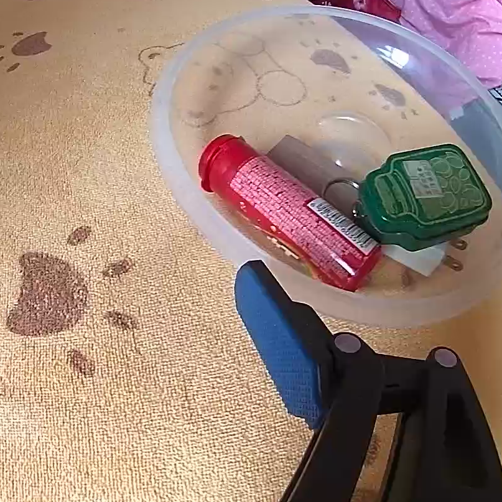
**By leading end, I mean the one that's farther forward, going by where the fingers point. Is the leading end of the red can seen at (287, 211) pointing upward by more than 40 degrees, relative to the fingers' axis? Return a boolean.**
False

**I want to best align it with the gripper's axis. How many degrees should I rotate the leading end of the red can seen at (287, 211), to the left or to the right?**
Turn it right by 34 degrees

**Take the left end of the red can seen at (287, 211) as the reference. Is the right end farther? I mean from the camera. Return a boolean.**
False

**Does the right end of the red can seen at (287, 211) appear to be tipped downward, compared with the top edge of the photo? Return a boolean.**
True

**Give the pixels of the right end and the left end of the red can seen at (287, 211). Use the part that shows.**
(366, 277) and (205, 147)

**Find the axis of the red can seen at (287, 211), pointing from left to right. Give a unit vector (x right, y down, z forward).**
x=0.71, y=0.64, z=-0.29

